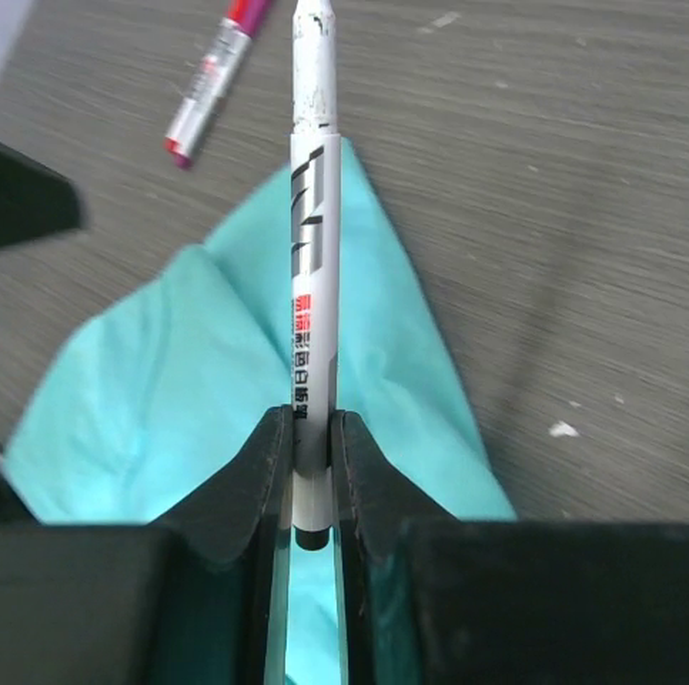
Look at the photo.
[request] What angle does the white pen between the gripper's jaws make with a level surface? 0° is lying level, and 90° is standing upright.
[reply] 27 degrees
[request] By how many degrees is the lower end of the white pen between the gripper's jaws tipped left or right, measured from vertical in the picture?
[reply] 0 degrees
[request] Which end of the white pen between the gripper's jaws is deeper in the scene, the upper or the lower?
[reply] Lower
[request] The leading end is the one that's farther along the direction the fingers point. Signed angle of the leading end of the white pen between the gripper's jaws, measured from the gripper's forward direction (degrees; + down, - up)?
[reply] -57
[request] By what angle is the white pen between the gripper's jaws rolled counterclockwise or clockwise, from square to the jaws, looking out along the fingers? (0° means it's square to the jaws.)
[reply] 1 degree clockwise
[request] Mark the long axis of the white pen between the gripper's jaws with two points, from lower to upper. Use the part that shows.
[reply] [313, 548] and [316, 0]
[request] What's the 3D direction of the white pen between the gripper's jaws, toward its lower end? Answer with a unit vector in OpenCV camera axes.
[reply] (-0.02, 0.96, 0.28)
